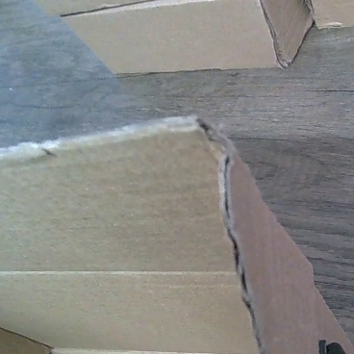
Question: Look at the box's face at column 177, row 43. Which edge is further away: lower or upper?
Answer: the lower edge

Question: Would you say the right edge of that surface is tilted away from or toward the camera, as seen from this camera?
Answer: toward the camera

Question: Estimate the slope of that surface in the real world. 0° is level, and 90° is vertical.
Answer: 89°

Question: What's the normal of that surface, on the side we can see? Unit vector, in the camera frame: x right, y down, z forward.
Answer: x=-0.35, y=0.87, z=-0.35

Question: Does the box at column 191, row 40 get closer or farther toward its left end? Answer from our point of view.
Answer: farther

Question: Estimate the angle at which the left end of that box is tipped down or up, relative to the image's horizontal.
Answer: 1° down

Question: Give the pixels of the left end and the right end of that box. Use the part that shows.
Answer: column 50, row 42 and column 312, row 38

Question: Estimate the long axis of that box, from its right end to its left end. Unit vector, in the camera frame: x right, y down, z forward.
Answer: x=-0.80, y=-0.08, z=0.60

